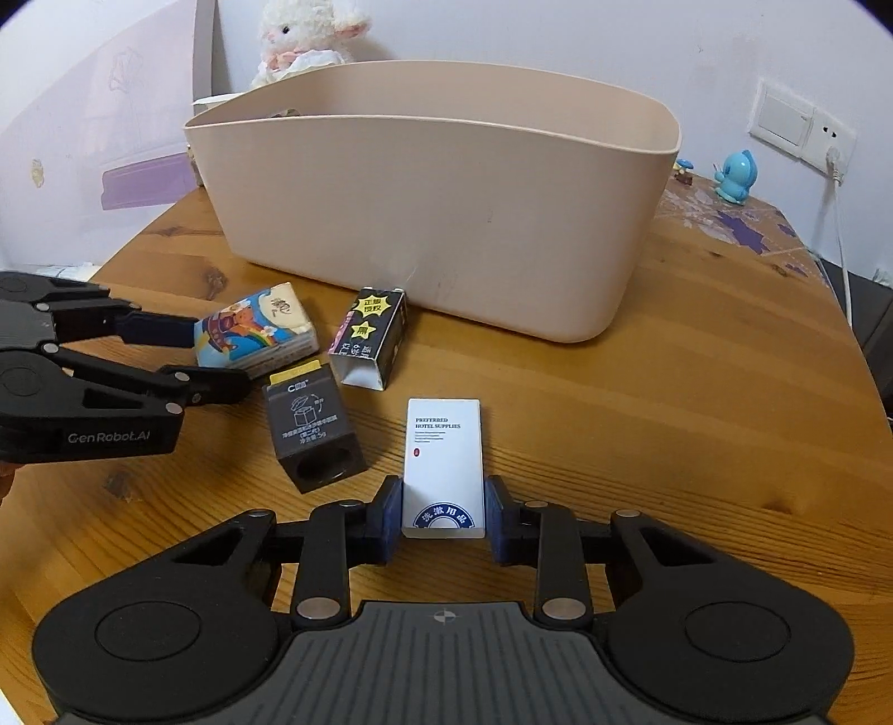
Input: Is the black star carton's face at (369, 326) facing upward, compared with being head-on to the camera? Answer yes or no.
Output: Yes
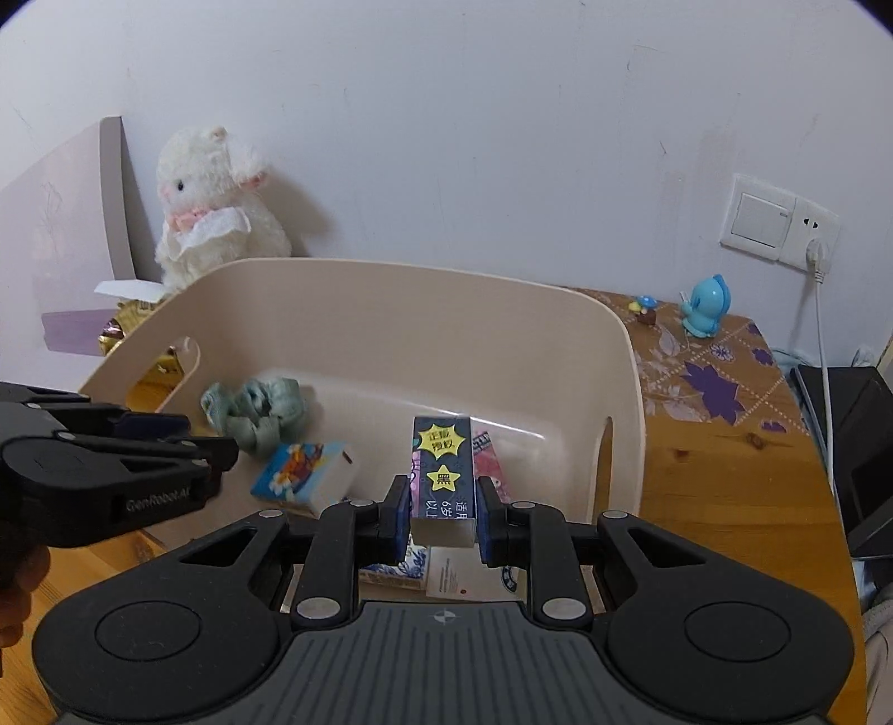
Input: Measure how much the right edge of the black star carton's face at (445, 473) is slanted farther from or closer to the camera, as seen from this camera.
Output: 7 degrees closer
